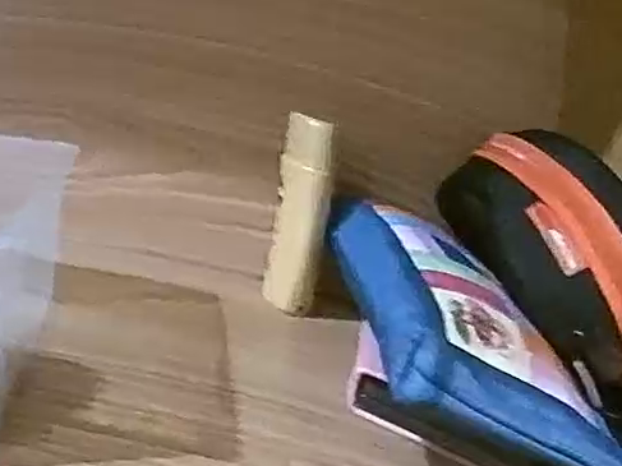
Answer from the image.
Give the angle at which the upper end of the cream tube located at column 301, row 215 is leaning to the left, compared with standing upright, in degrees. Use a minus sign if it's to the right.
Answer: 2
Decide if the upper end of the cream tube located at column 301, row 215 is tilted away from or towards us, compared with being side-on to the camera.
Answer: towards us
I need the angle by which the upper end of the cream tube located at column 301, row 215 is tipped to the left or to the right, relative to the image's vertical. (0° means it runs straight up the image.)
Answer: to the right by 7°
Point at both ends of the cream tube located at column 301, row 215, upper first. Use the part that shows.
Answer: column 311, row 116 and column 287, row 314
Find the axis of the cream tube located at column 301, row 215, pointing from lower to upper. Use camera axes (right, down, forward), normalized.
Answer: [0.20, -0.95, -0.24]
